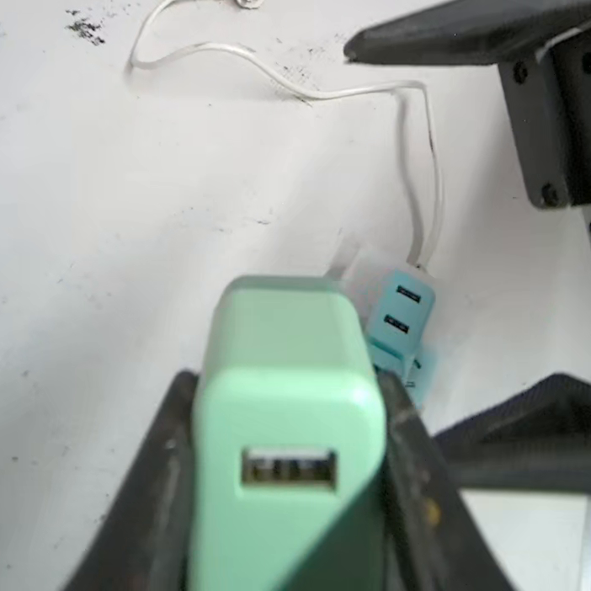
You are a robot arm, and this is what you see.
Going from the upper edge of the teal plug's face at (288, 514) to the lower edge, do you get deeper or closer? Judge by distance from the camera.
deeper

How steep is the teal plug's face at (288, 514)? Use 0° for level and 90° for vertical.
50°

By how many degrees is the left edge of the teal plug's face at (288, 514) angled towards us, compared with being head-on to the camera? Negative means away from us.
4

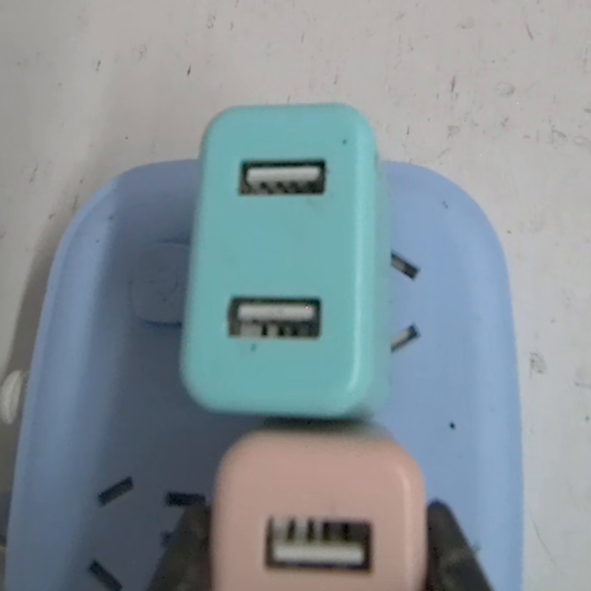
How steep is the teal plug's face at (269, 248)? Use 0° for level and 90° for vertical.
6°

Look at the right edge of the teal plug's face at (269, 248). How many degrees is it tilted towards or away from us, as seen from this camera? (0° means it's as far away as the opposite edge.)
towards us by 6°

